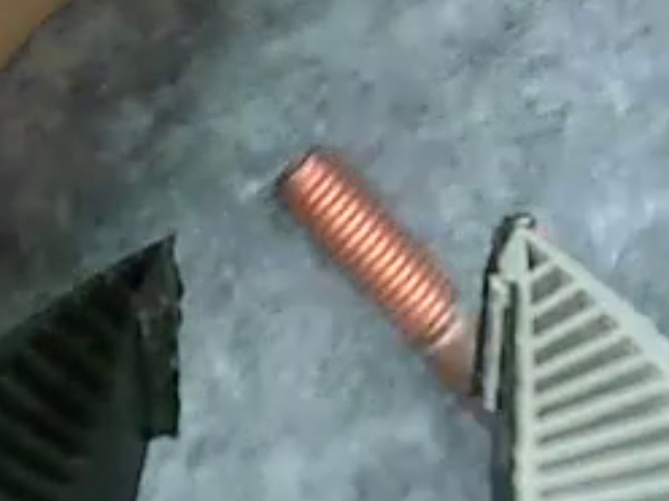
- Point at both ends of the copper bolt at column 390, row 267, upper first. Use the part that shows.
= column 295, row 163 and column 489, row 375
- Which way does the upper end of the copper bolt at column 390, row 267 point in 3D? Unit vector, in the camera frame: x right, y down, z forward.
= x=-0.67, y=-0.73, z=-0.10
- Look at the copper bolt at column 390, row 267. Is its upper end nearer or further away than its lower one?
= Nearer
